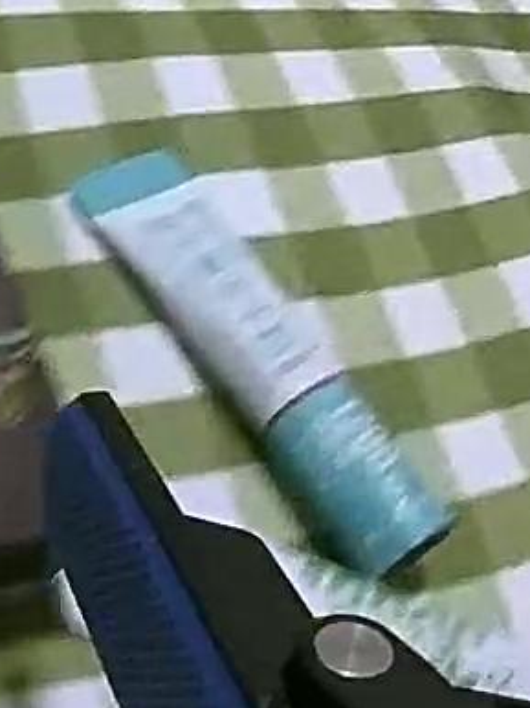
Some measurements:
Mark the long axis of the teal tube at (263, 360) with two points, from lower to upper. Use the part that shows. (404, 571) and (111, 153)
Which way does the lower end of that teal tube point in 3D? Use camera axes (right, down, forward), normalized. [0.53, 0.71, -0.46]
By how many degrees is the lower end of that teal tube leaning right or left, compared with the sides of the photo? right by 35 degrees
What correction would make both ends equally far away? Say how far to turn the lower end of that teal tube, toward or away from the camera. turn it away from the camera by 29 degrees
